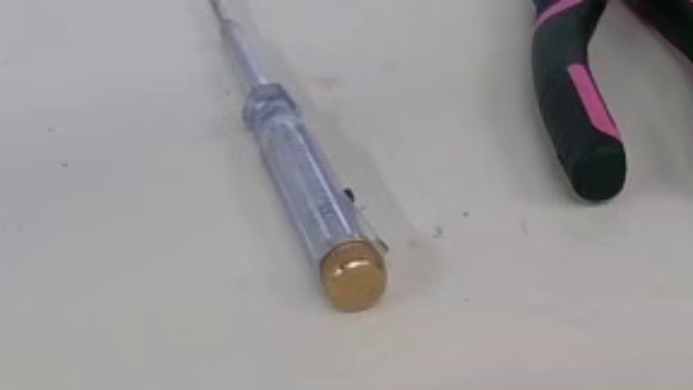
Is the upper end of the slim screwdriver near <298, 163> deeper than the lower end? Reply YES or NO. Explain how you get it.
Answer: Ends: upper <214, 0>; lower <371, 307>
Axis, lower to upper (right, down, forward): (-0.29, -0.50, 0.81)
Result: YES
